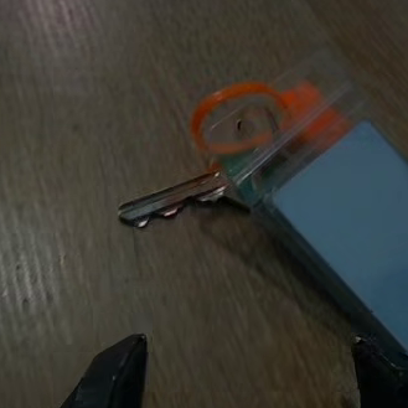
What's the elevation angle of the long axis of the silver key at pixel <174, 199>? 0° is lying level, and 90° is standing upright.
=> 4 deg
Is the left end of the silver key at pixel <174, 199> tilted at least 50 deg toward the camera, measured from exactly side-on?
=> no
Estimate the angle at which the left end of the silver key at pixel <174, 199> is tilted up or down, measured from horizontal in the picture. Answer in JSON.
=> {"direction": "down", "degrees": 20}
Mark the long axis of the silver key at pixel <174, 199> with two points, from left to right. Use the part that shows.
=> <119, 219> and <229, 178>
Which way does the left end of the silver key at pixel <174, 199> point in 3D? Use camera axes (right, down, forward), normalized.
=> [-0.78, 0.30, -0.55]
